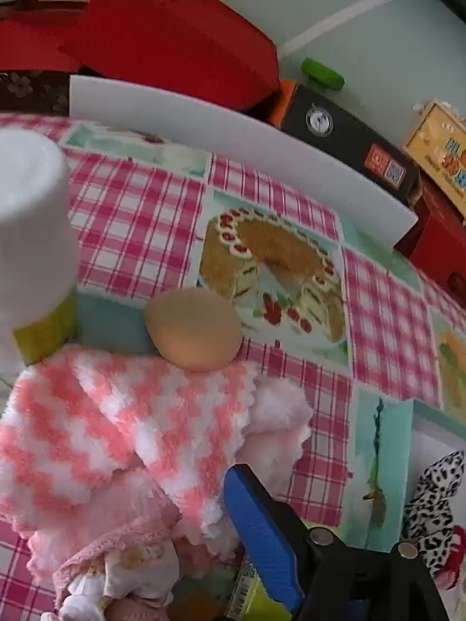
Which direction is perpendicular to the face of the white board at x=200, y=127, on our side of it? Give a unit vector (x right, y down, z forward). x=-0.06, y=0.63, z=-0.77
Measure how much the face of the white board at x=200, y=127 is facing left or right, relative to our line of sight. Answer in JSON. {"direction": "left", "degrees": 5}
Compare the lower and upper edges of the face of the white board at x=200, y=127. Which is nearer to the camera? upper
